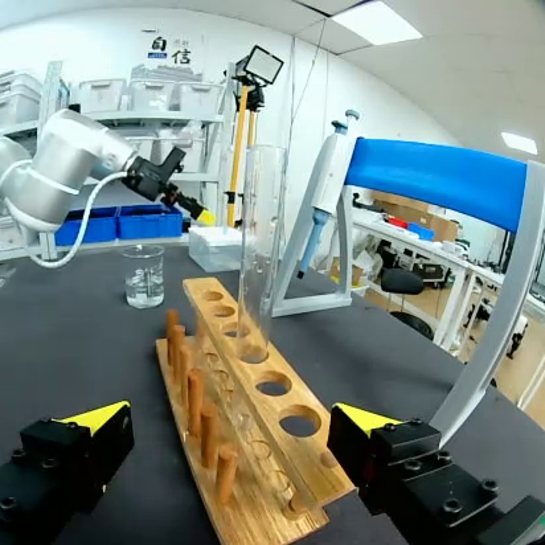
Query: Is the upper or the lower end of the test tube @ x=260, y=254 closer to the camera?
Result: The upper end.
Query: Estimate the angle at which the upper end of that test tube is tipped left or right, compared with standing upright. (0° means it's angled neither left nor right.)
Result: Left by 2 deg.
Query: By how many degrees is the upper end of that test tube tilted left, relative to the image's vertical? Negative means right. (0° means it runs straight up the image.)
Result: -4
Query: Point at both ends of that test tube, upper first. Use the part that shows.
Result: x=266, y=145 and x=251, y=363
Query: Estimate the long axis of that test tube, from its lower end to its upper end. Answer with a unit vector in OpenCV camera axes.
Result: [0.09, -0.94, -0.32]
